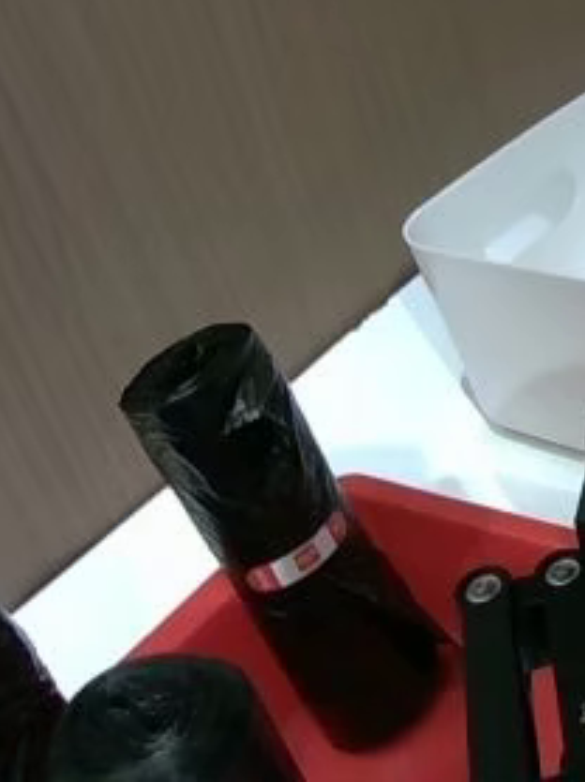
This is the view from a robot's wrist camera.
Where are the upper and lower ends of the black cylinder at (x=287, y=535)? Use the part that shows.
(x=174, y=344) and (x=403, y=730)

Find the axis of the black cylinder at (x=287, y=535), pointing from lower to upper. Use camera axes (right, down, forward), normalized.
(-0.43, -0.79, -0.44)

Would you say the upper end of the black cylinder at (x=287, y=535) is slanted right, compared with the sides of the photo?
no

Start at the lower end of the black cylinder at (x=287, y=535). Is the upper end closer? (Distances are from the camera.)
yes

